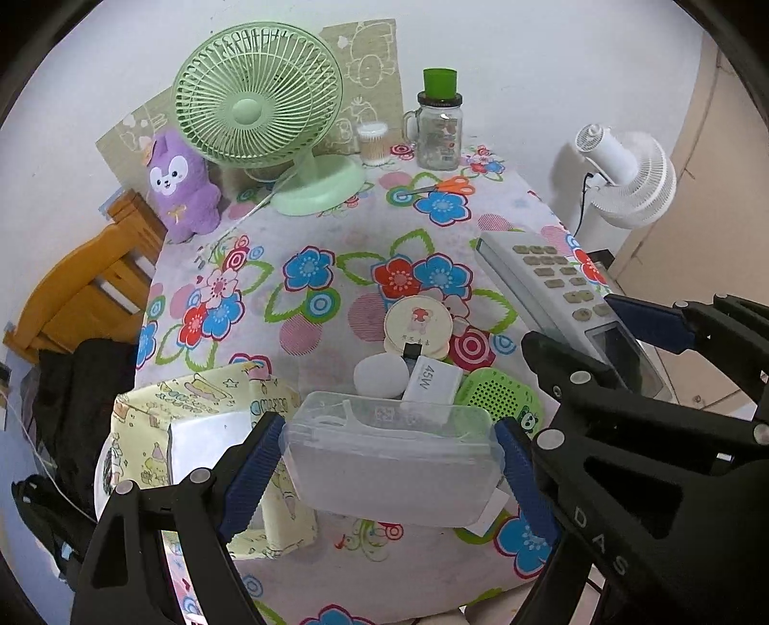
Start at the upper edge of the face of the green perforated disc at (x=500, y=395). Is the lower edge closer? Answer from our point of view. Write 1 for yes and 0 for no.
1
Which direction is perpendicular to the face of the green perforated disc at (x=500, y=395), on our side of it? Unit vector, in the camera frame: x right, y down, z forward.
(-0.11, -0.51, -0.85)
